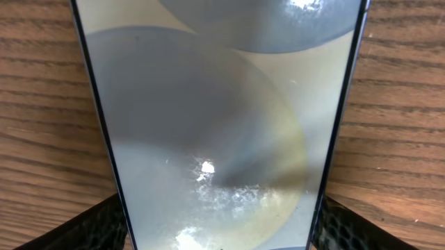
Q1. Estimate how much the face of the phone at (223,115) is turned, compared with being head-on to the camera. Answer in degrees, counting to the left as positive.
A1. 2

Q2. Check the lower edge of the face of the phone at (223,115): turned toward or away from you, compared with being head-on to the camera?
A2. Away

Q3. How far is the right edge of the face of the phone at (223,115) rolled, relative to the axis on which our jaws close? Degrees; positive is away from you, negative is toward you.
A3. -1

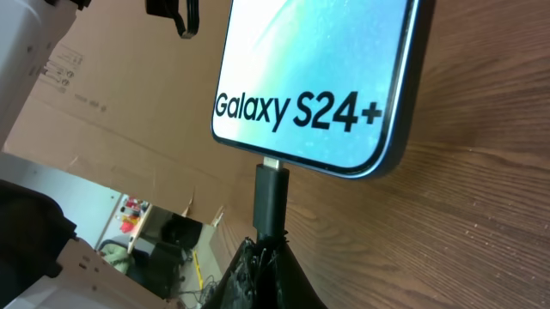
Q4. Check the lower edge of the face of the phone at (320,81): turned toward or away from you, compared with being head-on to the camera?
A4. Toward

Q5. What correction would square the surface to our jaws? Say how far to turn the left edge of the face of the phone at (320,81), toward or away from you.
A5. Turn it 47° toward me

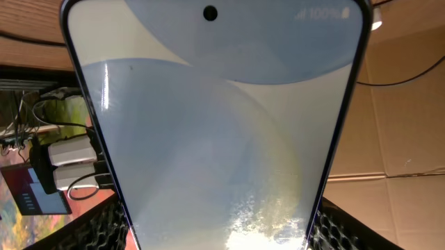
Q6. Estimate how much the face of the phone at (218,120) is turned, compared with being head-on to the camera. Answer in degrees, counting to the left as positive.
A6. 4

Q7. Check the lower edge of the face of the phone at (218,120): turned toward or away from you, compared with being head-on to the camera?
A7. Away

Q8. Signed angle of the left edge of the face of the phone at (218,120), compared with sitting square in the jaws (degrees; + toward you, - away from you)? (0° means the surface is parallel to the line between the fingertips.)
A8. -2

